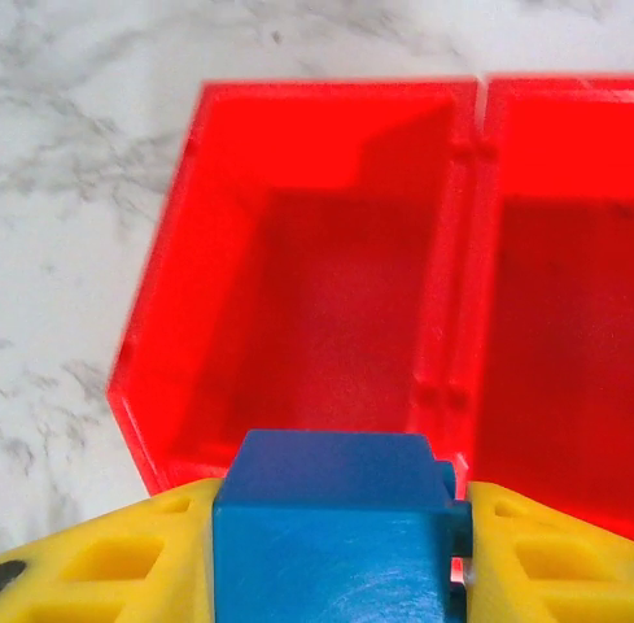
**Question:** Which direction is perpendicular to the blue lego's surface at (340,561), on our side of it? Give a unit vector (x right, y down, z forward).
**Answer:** (-0.07, 0.12, -0.99)

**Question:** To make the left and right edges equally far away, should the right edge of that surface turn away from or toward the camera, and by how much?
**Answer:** turn it away from the camera by 1 degree

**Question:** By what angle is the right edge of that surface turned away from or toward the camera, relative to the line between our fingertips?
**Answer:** toward by 1 degree

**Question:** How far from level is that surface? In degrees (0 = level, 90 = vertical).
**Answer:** 29 degrees

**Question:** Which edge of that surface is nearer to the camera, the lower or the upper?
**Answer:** upper

